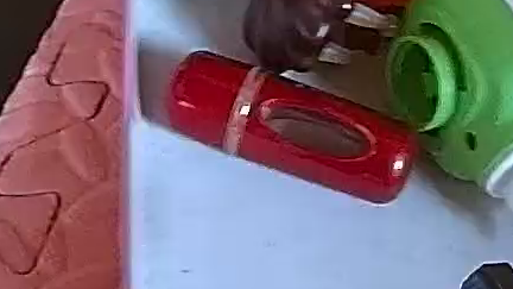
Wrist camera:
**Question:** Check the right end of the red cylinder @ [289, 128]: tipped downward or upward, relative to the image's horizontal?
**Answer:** down

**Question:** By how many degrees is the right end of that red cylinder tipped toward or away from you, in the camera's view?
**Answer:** toward by 3 degrees

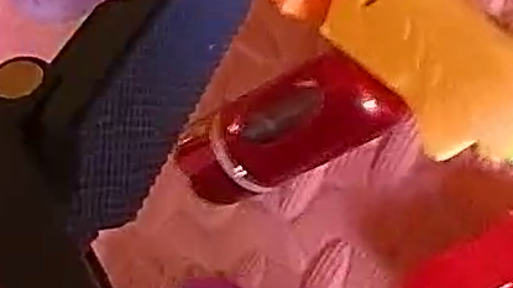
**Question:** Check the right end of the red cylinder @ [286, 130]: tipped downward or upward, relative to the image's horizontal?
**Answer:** up

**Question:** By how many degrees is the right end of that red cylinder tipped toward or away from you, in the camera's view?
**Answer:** toward by 34 degrees

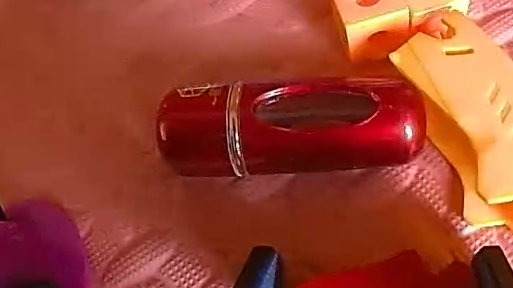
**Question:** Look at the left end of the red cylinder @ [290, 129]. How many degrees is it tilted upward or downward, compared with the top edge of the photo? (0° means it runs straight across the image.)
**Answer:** down by 2 degrees

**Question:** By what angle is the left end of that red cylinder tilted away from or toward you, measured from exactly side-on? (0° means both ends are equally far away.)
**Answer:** away by 6 degrees

